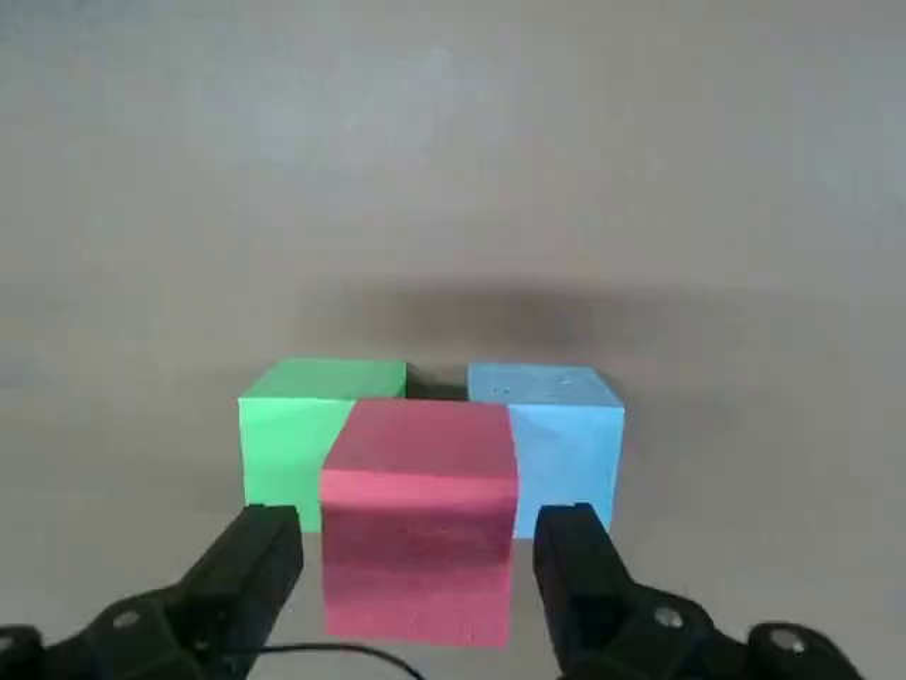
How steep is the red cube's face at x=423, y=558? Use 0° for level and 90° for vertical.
2°
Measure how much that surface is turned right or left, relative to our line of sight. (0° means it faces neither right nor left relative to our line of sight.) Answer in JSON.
{"direction": "left", "degrees": 3}
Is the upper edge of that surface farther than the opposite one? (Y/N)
N
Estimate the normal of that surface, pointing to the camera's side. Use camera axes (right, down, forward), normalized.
[0.00, 0.21, -0.98]
